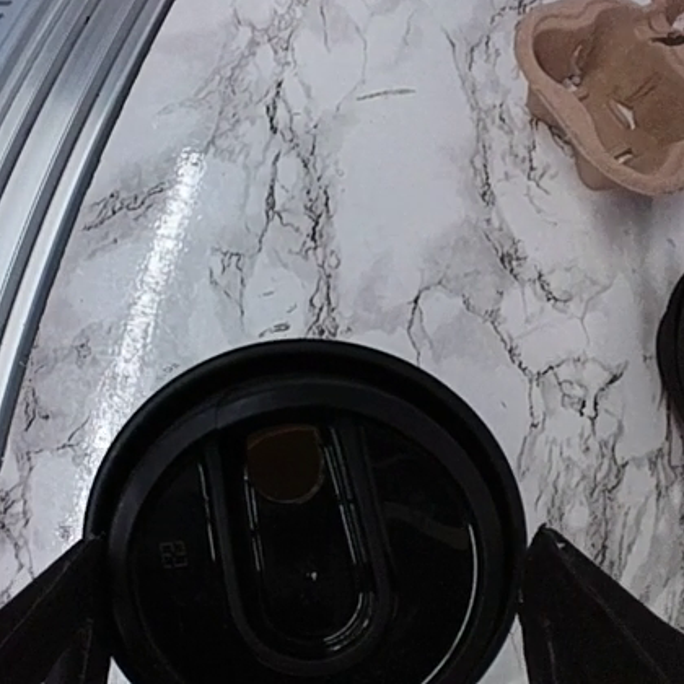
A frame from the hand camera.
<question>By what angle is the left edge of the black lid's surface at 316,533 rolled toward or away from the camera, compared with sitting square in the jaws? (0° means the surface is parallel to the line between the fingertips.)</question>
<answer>5° toward the camera</answer>
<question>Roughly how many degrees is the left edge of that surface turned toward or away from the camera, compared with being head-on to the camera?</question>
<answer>5° toward the camera</answer>
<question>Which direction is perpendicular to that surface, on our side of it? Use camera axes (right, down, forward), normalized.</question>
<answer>x=0.13, y=-0.21, z=-0.97</answer>
